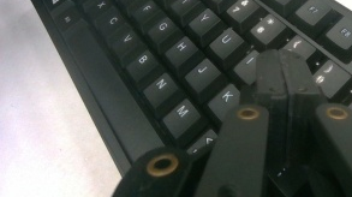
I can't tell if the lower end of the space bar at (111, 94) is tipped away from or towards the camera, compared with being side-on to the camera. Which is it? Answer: Towards.
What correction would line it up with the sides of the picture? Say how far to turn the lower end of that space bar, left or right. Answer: Turn it left by 30 degrees.
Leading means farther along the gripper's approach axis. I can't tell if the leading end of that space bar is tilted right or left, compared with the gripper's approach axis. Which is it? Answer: Left.
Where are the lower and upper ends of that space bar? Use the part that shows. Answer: (147, 155) and (74, 29)
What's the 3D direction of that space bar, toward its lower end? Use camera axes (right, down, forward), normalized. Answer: [0.51, 0.68, -0.53]
